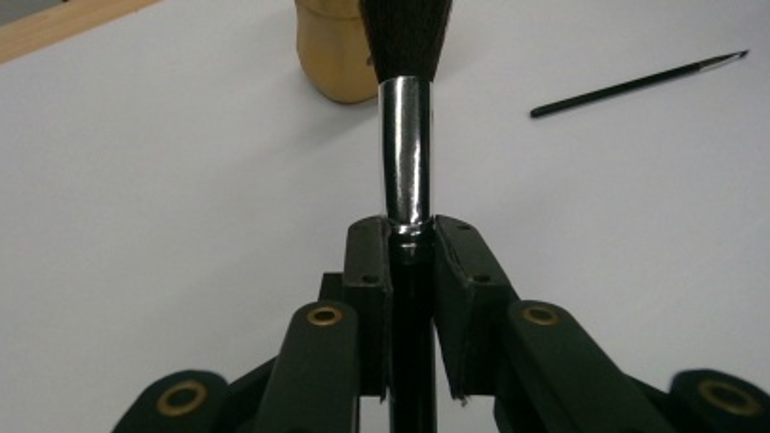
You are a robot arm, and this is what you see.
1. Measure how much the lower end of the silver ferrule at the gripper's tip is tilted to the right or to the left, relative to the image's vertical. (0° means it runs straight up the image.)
2° right.
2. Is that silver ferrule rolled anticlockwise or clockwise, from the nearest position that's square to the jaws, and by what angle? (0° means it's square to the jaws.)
2° anticlockwise.
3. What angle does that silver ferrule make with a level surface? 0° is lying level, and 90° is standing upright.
32°.
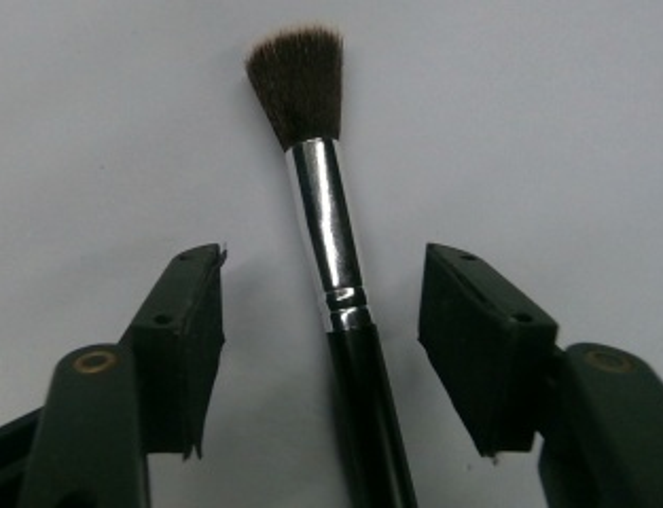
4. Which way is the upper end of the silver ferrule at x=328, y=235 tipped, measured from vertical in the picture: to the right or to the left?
Left.
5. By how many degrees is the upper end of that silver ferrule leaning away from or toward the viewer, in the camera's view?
12° away.
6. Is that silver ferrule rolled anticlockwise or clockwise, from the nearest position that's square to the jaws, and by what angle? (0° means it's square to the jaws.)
11° anticlockwise.
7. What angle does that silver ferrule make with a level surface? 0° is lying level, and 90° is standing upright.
1°.
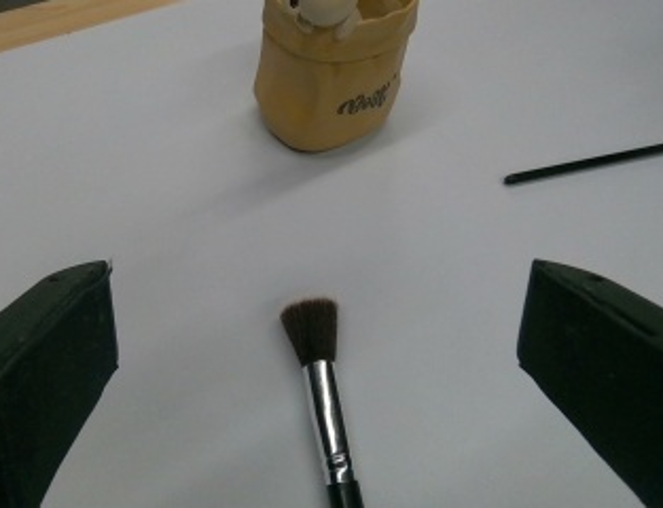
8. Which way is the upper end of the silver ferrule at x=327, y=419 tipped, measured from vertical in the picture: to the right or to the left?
Left.
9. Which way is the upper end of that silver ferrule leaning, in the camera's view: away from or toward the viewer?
Away.
